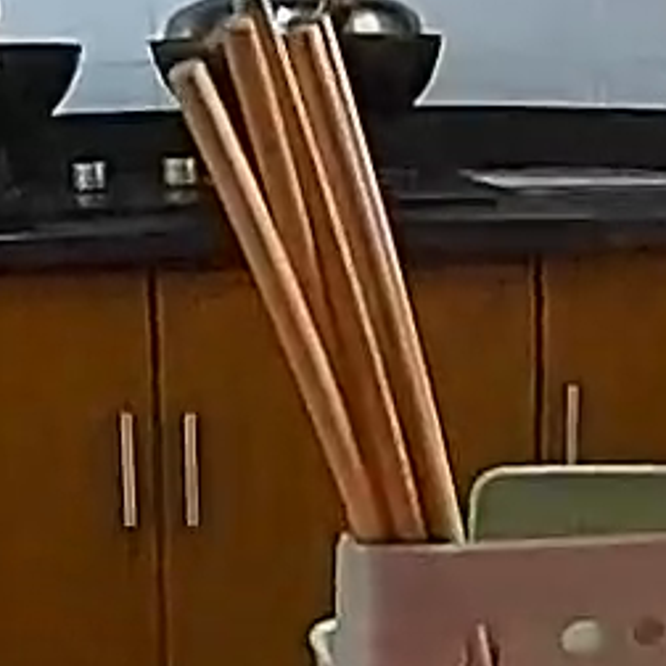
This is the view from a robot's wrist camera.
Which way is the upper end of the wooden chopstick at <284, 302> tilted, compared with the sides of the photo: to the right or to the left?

to the left

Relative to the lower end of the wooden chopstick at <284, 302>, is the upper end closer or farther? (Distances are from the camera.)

closer

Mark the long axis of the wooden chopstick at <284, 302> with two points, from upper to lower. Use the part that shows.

<185, 62> and <375, 545>

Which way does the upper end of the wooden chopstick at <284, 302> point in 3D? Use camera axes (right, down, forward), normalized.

(-0.30, -0.81, -0.50)

